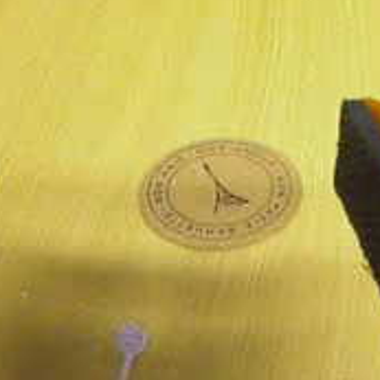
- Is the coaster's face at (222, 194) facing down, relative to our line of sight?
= no
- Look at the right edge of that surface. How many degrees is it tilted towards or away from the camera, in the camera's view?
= 3 degrees towards
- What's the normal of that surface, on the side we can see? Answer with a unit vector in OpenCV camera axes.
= x=-0.08, y=-0.51, z=-0.86
